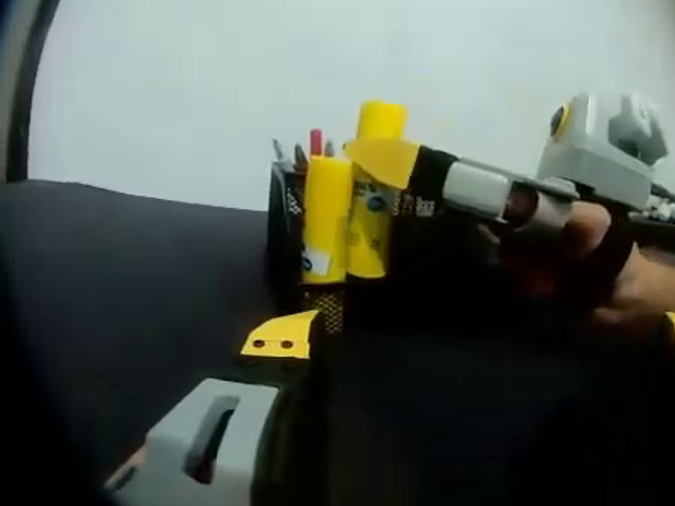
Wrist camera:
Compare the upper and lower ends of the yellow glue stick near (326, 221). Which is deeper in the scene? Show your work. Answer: Ends: upper (332, 157); lower (324, 284)
Axis, lower to upper (right, down, forward): x=0.06, y=-0.95, z=-0.29
Result: lower
